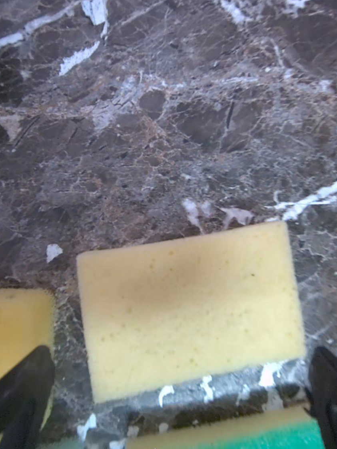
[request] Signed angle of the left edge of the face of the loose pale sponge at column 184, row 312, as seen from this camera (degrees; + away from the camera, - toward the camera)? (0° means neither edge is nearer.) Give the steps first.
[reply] Normal (right, down, forward): [0.05, 0.01, -1.00]
Result: -6
